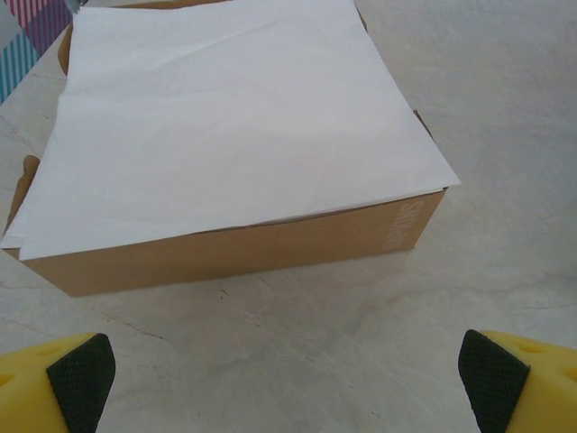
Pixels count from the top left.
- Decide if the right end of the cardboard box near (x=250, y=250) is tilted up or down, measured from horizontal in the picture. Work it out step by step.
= Ends: right (x=449, y=218); left (x=26, y=285)
Result: Up.
